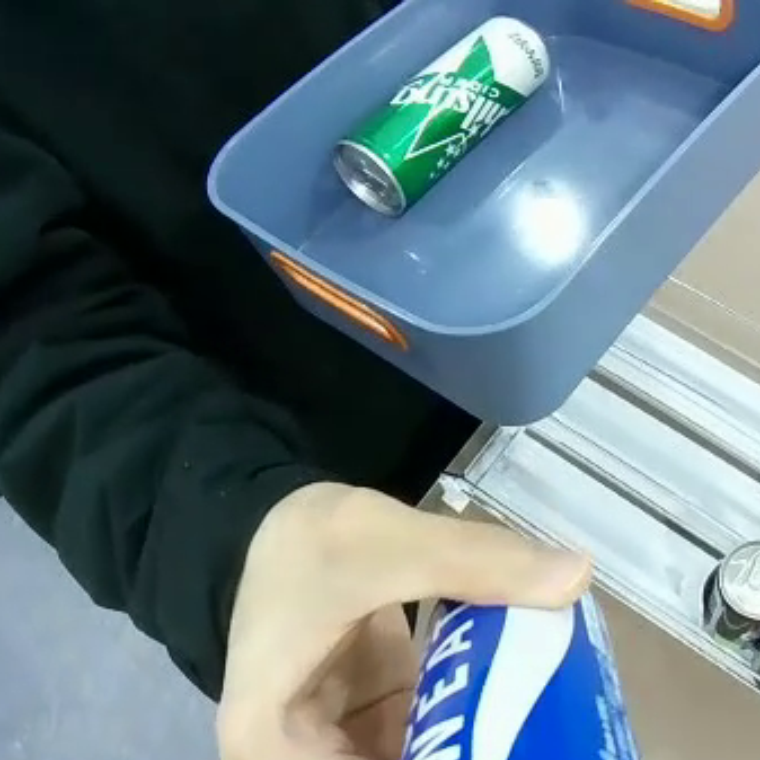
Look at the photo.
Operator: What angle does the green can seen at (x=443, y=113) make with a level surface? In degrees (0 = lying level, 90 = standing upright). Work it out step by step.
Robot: Ends: right (x=534, y=31); left (x=356, y=199)
Axis, left to right (right, down, forward): x=0.62, y=-0.76, z=0.20
Up: x=-0.29, y=-0.45, z=-0.85
Result: 0°.
